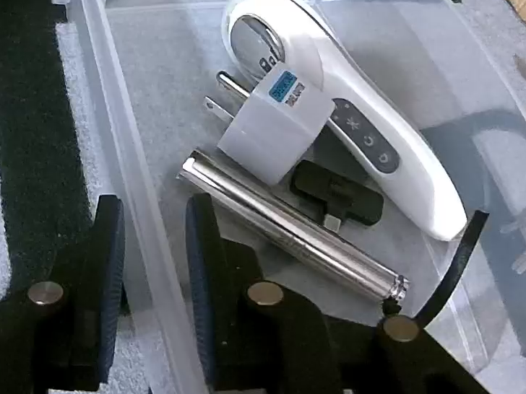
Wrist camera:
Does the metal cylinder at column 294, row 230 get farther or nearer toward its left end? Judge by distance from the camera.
nearer
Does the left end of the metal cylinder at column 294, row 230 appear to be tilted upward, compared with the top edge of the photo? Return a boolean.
true
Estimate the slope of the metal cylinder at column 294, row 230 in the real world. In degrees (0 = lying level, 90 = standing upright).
1°
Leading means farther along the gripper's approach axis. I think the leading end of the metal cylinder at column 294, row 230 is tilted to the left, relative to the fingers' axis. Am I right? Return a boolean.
true
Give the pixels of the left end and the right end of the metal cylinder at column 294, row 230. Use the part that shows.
column 186, row 158 and column 402, row 300
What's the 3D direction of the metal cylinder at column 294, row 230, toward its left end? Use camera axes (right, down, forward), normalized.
[-0.83, -0.56, -0.09]
